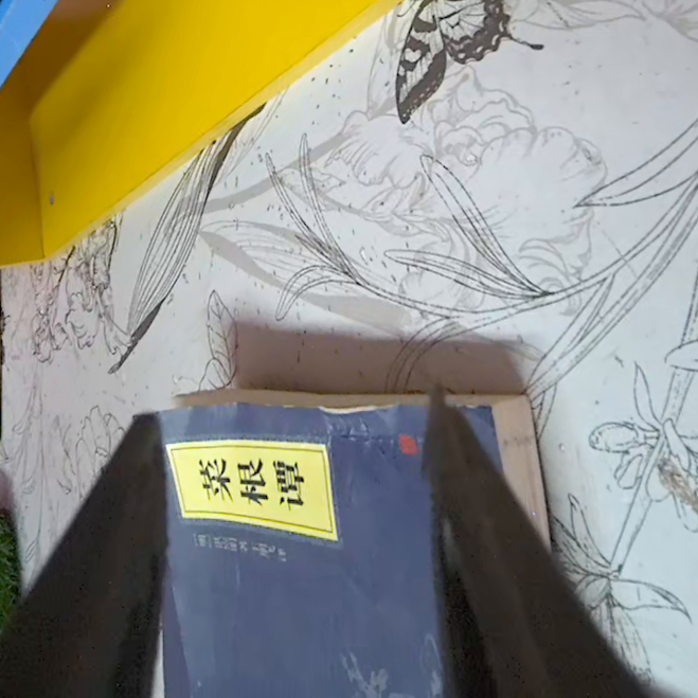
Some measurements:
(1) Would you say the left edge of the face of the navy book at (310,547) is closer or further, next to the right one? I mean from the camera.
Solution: Further
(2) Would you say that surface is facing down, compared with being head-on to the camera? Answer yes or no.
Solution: Yes
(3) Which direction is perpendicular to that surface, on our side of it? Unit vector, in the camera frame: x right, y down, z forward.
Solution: x=-0.64, y=0.18, z=-0.75
